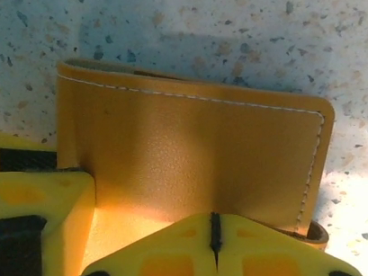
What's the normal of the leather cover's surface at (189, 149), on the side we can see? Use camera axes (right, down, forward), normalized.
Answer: x=-0.17, y=0.40, z=-0.90
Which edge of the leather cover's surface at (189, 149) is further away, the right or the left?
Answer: the left edge
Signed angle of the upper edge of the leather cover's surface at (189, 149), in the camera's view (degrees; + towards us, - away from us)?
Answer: 25
